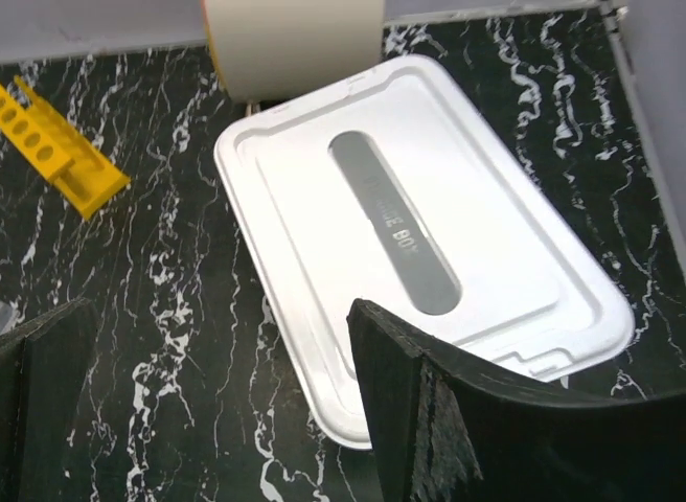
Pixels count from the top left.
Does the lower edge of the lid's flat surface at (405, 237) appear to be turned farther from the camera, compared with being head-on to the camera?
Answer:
nope
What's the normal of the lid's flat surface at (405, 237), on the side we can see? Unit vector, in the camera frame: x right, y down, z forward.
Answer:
x=-0.02, y=-0.42, z=-0.91
